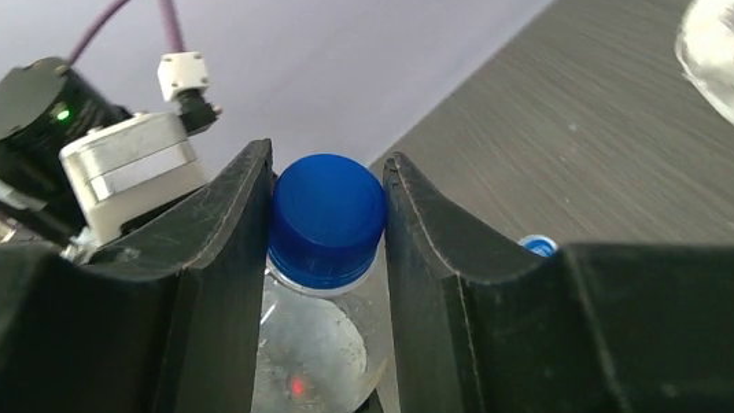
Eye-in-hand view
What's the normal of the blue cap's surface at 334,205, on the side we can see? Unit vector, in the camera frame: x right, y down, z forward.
(0.16, -0.47, -0.87)
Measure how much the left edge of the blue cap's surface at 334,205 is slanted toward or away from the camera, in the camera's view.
Toward the camera by 7 degrees
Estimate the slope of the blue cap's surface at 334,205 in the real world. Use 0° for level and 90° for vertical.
49 degrees
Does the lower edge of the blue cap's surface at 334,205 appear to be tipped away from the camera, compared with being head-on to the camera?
No
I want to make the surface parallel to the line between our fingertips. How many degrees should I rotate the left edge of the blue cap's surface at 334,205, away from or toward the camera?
Turn it away from the camera by 6 degrees
